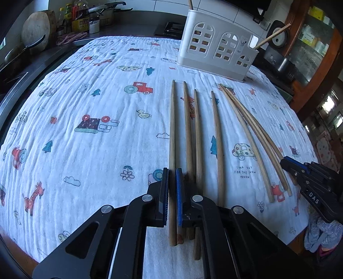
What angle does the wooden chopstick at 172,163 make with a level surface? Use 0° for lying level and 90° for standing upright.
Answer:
0°
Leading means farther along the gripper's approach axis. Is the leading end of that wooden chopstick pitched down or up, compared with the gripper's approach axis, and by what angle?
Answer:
40° up
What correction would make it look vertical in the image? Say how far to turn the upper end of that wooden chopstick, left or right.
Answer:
0°
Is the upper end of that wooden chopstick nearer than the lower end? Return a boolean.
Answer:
False
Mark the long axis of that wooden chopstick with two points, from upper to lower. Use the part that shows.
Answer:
172,79 and 172,246
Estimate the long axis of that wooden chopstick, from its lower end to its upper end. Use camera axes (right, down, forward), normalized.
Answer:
[0.01, -0.83, 0.56]
